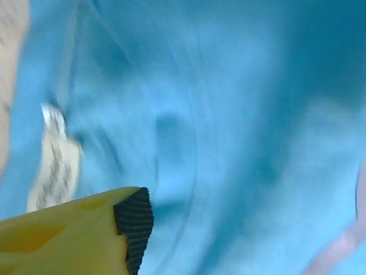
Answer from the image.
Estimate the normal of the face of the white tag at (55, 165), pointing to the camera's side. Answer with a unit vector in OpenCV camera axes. [-0.13, 0.31, -0.94]
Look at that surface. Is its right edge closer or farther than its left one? Closer
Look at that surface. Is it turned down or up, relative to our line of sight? Down
